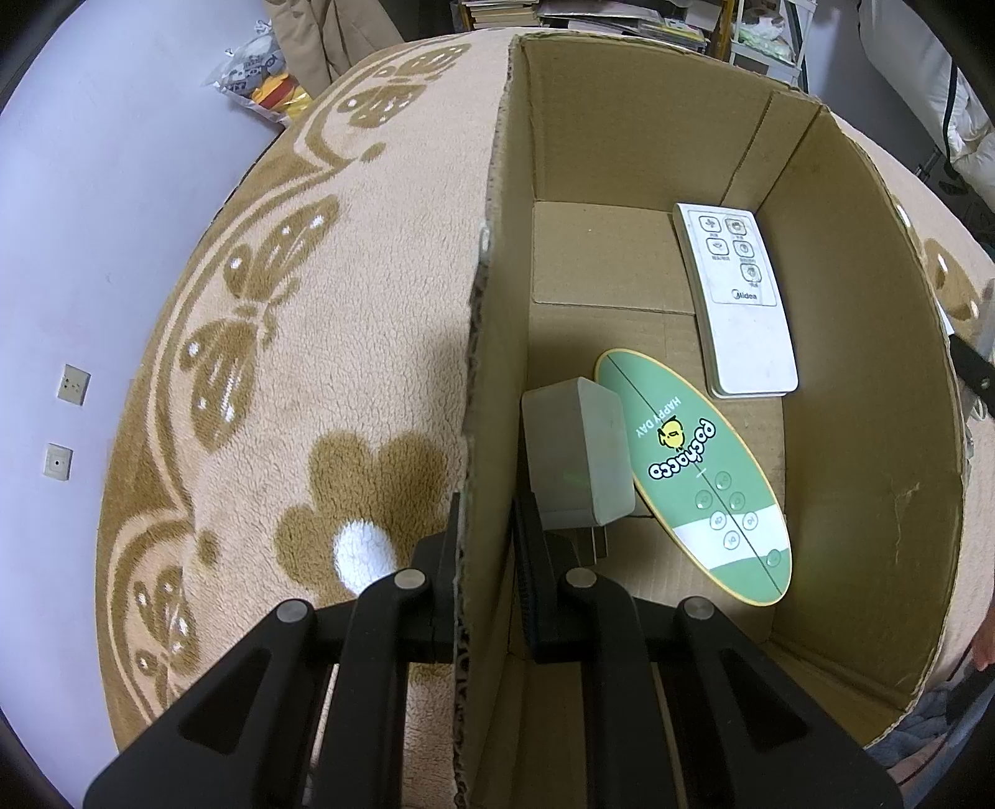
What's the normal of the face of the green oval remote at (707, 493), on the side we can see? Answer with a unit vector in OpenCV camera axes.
[-0.10, -0.26, -0.96]
